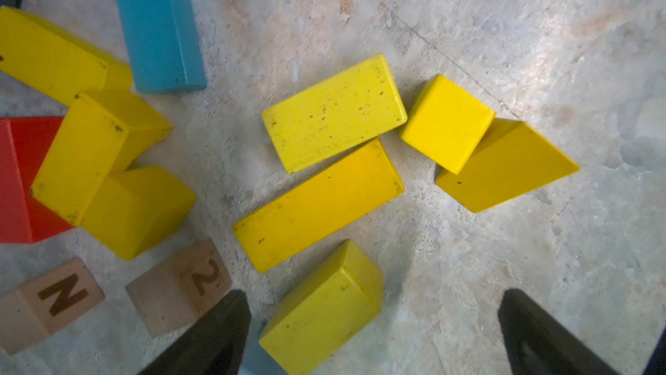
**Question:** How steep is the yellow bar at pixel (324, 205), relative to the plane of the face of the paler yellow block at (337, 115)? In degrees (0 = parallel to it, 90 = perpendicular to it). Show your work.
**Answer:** Ends: right (392, 163); left (244, 254)
Axis, left to right (right, down, forward): x=0.82, y=-0.47, z=-0.33
Other normal: x=-0.21, y=0.32, z=-0.93
Result: 1 deg

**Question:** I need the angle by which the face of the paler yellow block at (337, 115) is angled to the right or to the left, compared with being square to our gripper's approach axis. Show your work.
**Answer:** Normal (right, down, forward): x=-0.21, y=0.32, z=-0.93
Fingers: x=0.13, y=-0.57, z=0.81
Result: 3 deg left

